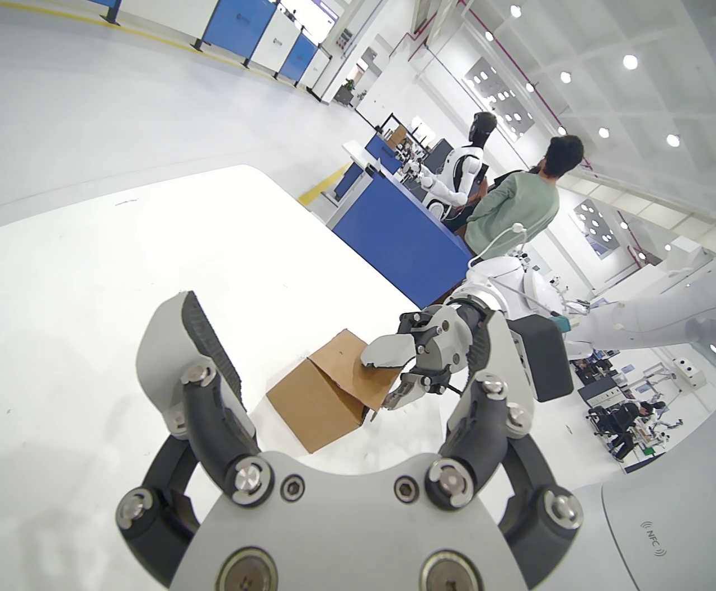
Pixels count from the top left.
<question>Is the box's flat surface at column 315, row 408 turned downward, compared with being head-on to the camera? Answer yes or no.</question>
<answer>yes</answer>
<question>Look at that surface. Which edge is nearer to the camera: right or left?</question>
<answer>the right edge</answer>
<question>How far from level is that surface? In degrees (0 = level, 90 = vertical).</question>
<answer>84 deg</answer>
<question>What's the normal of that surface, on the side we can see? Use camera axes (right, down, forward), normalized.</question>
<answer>(-0.38, 0.14, -0.92)</answer>
